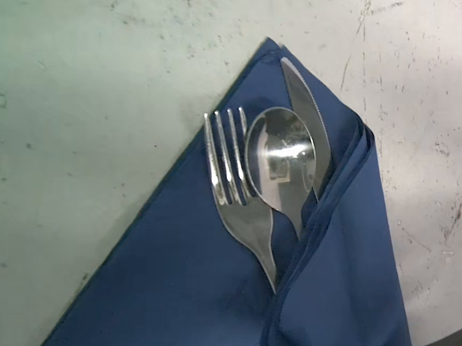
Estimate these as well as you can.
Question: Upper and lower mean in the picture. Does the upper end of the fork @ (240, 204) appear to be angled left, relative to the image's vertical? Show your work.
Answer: Ends: upper (199, 115); lower (279, 286)
Result: yes

